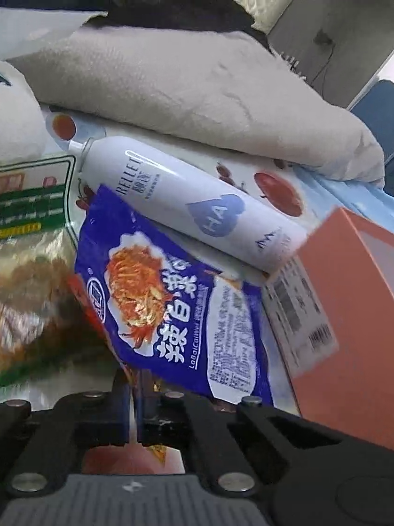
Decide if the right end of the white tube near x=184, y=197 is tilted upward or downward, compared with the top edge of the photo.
down
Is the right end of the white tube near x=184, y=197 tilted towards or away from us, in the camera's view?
away
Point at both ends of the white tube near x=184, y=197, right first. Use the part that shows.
x=294, y=258 and x=69, y=144
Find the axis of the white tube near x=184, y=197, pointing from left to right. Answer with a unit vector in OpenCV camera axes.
(0.85, 0.41, 0.33)
